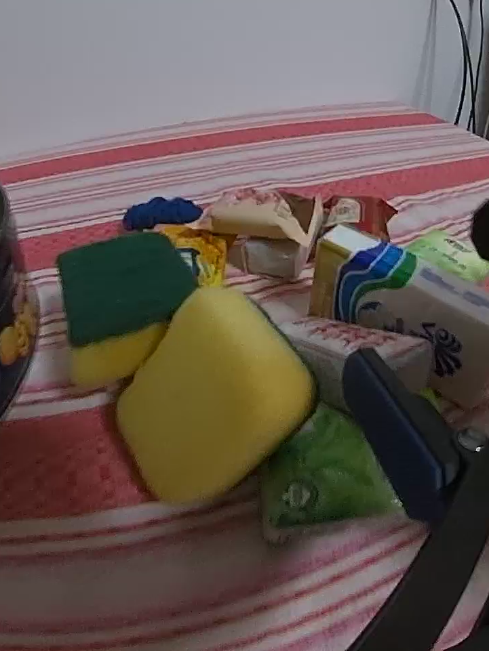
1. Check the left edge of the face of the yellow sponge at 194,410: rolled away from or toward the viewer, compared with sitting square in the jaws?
Away.
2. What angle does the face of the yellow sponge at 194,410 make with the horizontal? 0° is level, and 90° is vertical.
52°.
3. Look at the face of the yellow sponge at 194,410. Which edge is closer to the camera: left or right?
Right.
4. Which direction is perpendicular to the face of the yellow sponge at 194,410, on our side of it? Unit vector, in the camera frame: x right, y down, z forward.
[-0.60, -0.10, -0.80]
